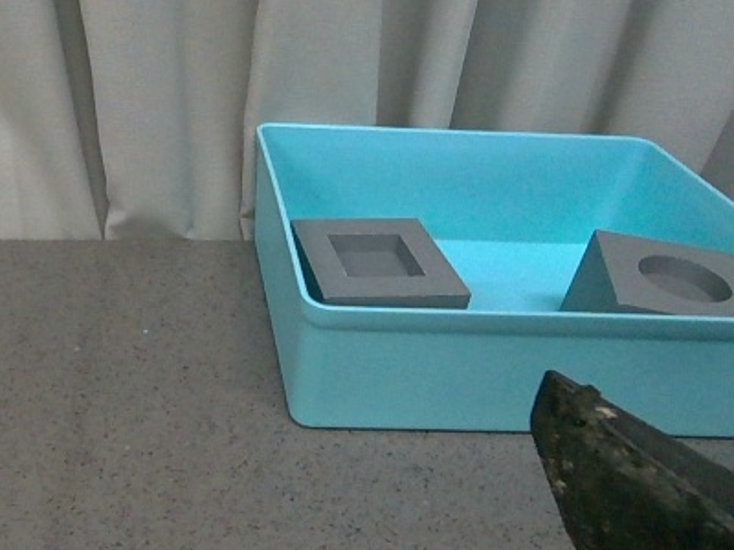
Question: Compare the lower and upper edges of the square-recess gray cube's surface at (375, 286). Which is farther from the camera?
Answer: the upper edge

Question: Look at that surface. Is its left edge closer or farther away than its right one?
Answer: closer

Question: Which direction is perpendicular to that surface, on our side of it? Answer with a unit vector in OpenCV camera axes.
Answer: x=0.20, y=-0.82, z=-0.54

